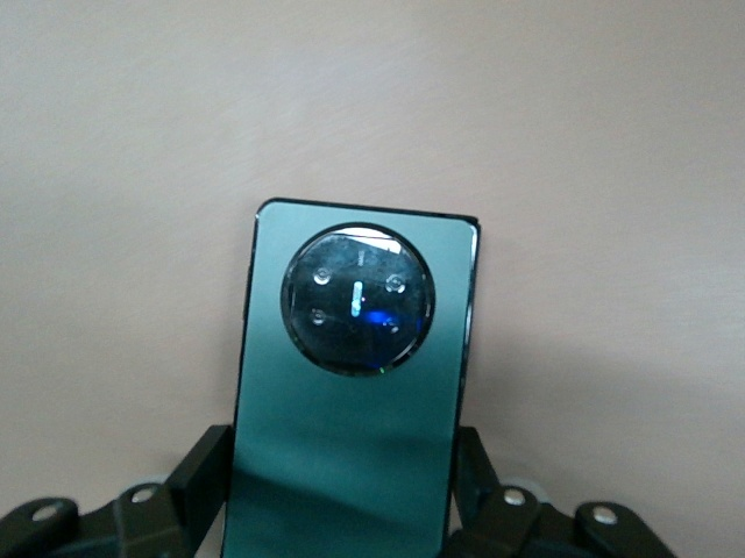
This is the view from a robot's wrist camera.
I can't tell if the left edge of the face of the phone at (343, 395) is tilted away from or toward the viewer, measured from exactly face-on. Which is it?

Away from the viewer

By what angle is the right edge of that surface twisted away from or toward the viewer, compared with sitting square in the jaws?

Toward the viewer by 5°

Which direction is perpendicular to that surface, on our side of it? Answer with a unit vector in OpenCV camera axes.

[-0.09, 0.03, -1.00]

